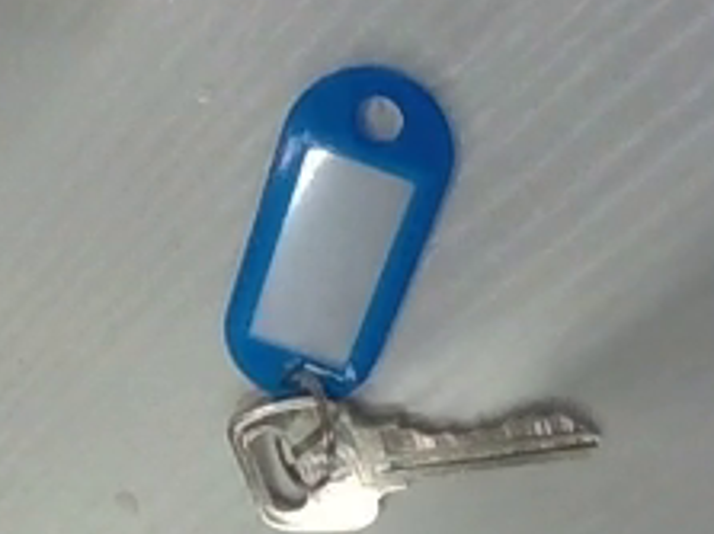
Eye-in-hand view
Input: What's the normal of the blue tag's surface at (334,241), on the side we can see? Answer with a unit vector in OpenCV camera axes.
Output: x=-0.20, y=0.40, z=-0.90
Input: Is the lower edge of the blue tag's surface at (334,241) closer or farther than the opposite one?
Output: Farther
